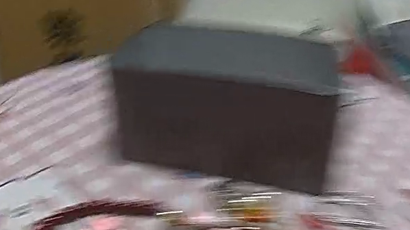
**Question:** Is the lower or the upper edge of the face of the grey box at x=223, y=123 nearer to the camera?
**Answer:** upper

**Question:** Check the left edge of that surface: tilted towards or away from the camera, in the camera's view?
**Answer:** away

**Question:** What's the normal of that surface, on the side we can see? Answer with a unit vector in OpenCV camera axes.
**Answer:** [-0.24, 0.46, -0.85]

